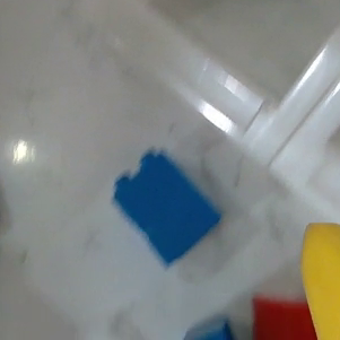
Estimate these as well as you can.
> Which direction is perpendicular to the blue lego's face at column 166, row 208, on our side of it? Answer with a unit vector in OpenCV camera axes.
(-0.14, -0.12, -0.98)
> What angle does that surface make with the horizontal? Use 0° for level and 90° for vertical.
1 degree.
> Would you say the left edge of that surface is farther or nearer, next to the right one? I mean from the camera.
Farther.
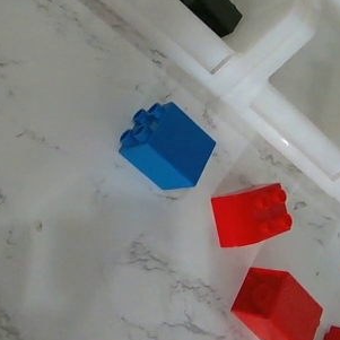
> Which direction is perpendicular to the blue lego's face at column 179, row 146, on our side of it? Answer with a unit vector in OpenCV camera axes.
(0.57, -0.11, -0.82)
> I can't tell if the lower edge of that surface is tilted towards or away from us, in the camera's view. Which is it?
Towards.
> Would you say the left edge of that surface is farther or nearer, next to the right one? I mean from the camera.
Nearer.
